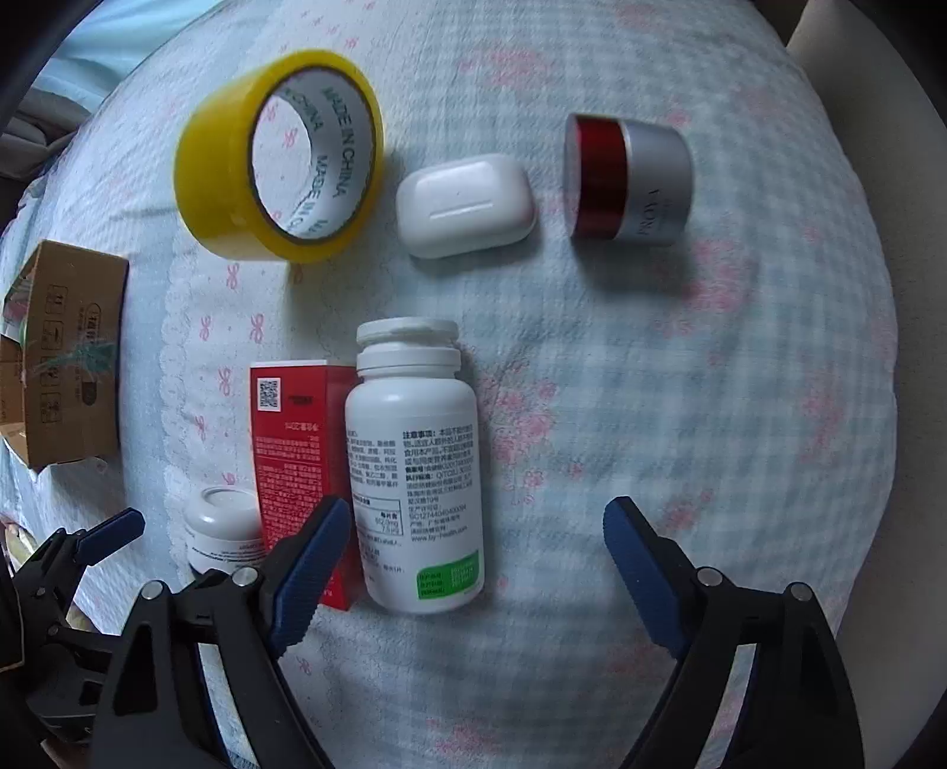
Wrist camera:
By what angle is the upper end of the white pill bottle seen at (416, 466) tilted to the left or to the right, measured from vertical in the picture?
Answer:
To the left by 3 degrees
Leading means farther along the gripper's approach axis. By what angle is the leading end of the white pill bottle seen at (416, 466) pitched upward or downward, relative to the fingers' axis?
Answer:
Upward by 74 degrees
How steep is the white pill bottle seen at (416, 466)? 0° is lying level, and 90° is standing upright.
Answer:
4 degrees
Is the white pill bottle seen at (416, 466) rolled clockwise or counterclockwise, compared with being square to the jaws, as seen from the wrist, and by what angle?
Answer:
Counterclockwise by 2 degrees
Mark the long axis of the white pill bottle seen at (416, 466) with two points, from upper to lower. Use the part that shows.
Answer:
(412, 316) and (427, 614)
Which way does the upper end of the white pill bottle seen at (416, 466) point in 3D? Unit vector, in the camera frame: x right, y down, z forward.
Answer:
(-0.03, -1.00, 0.08)
